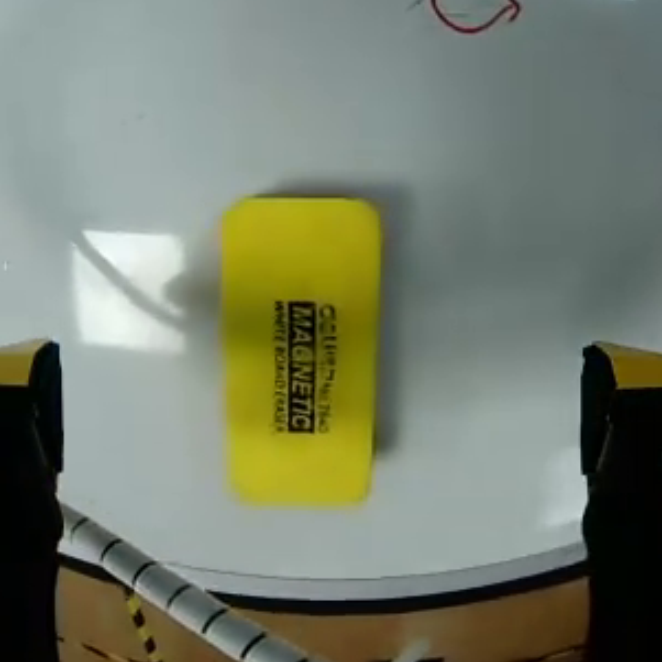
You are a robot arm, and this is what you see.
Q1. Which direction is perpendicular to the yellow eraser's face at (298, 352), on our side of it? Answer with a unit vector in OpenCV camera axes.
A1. [0.00, 0.25, -0.97]

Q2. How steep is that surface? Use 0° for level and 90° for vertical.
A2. 1°

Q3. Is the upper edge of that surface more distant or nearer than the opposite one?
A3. nearer

